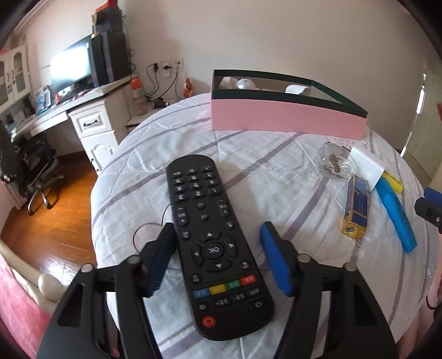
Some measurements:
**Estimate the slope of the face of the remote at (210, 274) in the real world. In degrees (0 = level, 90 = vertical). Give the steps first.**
Normal (right, down, forward): (0.02, -0.72, -0.69)
Up: (0.00, -0.73, -0.69)
Result: 1°

